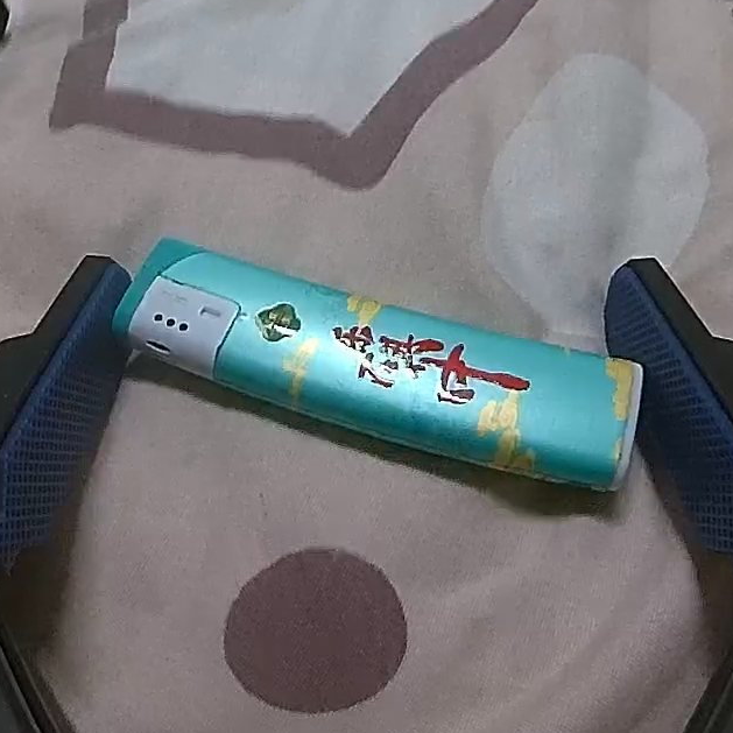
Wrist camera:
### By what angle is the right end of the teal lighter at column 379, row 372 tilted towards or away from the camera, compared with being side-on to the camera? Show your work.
Ends: right column 636, row 439; left column 129, row 280
Axis, left to right (right, down, forward): x=0.93, y=0.31, z=-0.18
Result: 11° towards.

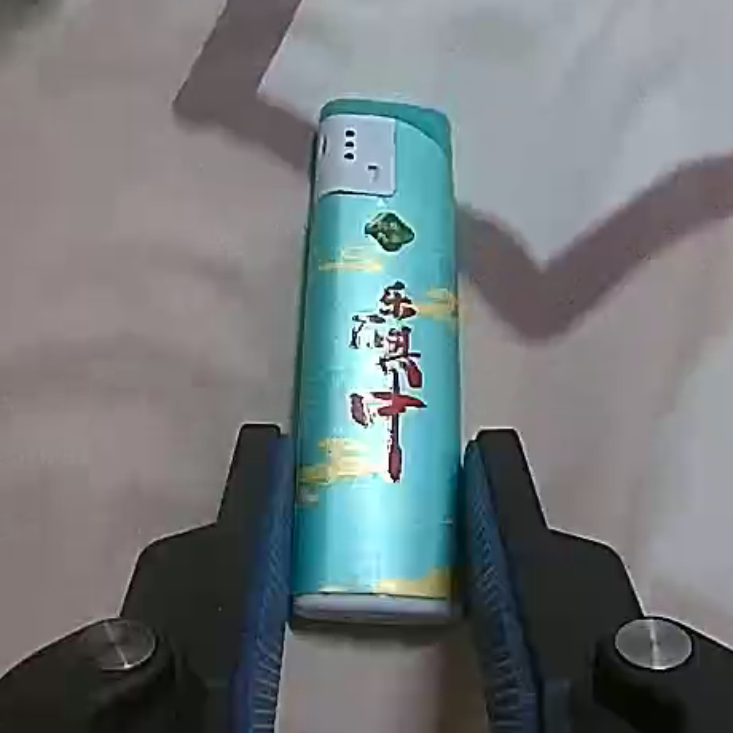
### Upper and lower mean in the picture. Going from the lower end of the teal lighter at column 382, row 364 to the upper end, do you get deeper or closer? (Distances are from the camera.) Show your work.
Ends: upper column 400, row 101; lower column 363, row 626
Axis, lower to upper (right, down, forward): x=0.07, y=-0.90, z=0.42
Result: Deeper.

